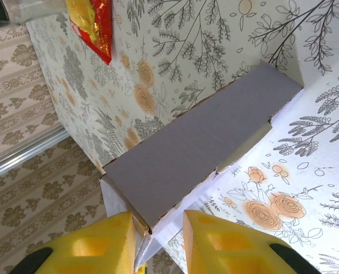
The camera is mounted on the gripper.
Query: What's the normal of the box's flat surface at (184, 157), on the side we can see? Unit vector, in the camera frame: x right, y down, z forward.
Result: x=0.14, y=-0.55, z=-0.82
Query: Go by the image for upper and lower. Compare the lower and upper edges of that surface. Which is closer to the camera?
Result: The lower edge
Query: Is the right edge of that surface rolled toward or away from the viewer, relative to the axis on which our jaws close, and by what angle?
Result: Away from the viewer by 6°
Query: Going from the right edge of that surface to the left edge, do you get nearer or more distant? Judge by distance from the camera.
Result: Nearer
